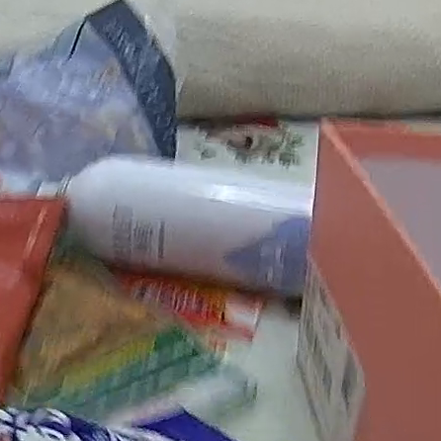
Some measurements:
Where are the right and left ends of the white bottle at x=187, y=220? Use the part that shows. x=309, y=247 and x=64, y=198
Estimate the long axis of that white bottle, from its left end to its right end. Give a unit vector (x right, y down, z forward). (0.98, 0.18, -0.13)
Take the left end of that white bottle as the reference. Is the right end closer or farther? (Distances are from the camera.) closer
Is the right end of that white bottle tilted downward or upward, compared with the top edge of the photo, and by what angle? 11° downward
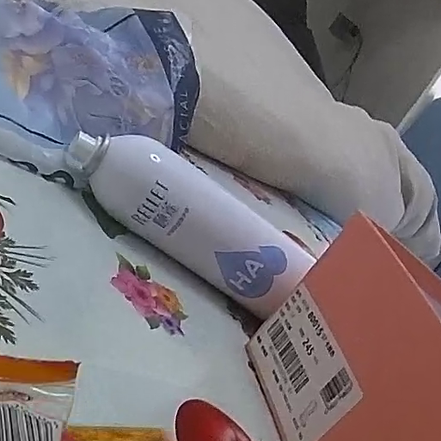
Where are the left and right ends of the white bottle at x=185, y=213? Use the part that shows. x=72, y=138 and x=292, y=296
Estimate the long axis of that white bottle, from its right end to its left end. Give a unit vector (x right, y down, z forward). (-0.79, -0.56, -0.26)
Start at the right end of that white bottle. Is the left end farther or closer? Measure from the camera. closer
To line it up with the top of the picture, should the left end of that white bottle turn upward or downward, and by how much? turn it 36° downward
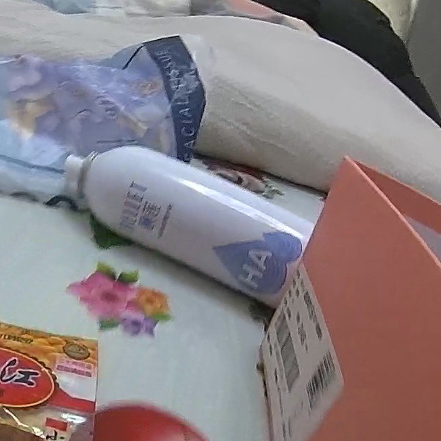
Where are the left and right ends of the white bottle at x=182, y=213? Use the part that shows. x=65, y=164 and x=295, y=270
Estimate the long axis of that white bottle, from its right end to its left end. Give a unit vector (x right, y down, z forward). (-0.91, -0.41, 0.10)
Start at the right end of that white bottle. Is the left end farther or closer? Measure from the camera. farther
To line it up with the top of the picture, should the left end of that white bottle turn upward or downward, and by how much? turn it 25° downward
